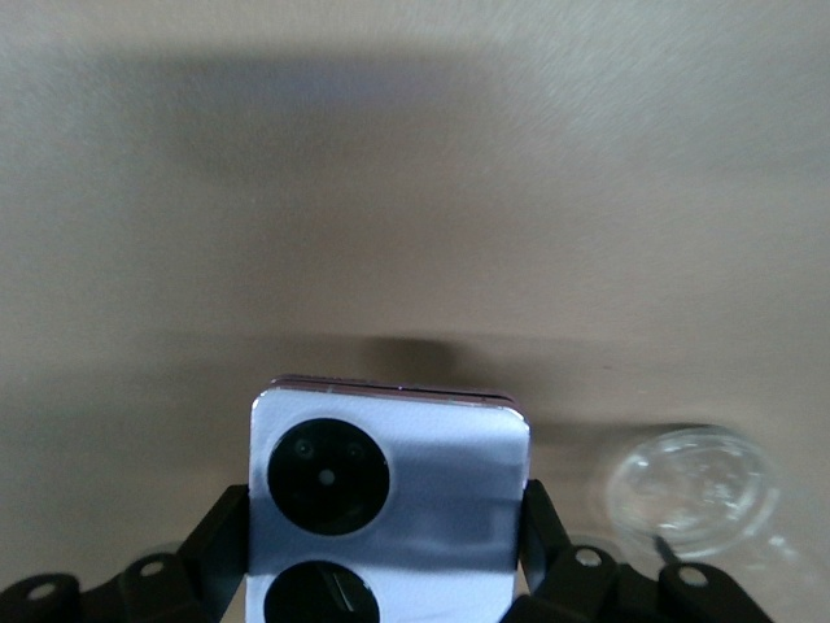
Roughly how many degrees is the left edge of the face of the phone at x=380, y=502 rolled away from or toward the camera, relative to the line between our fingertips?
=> 1 degree away from the camera
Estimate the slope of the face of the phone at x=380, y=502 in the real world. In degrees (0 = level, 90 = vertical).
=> 19 degrees
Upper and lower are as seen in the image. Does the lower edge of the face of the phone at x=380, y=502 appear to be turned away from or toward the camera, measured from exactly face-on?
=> Away from the camera
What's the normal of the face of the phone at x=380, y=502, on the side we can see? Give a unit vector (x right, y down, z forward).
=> x=-0.01, y=0.08, z=-1.00
